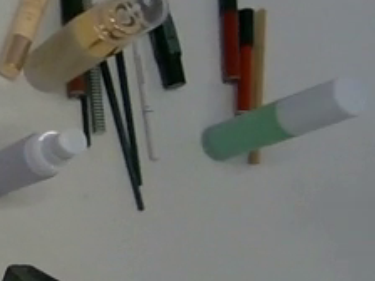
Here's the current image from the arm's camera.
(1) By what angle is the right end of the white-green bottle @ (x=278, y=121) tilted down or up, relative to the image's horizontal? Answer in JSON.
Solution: {"direction": "up", "degrees": 20}
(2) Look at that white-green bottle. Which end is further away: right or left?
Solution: left
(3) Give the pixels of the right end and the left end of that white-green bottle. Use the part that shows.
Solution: (x=363, y=90) and (x=204, y=149)
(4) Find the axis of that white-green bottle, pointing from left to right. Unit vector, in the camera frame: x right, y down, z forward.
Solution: [0.67, -0.29, -0.68]
